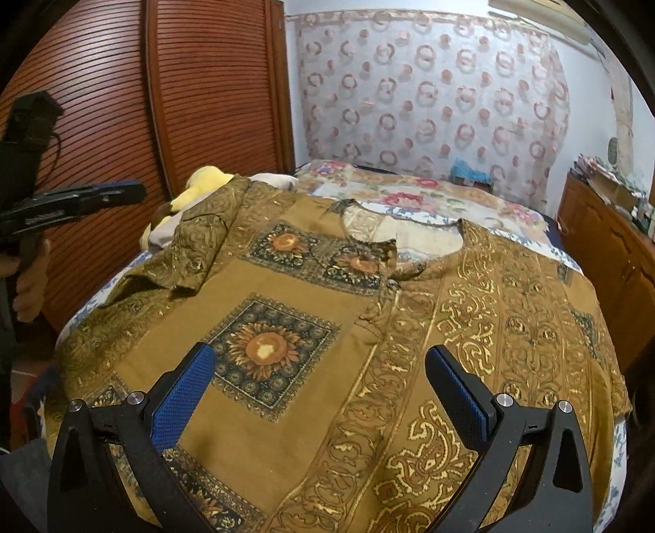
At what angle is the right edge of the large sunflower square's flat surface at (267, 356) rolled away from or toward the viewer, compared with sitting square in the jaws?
4 deg toward

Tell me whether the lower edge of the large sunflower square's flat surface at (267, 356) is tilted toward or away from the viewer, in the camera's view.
toward

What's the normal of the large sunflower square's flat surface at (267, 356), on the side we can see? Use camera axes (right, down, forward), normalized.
[-0.06, -0.78, -0.63]

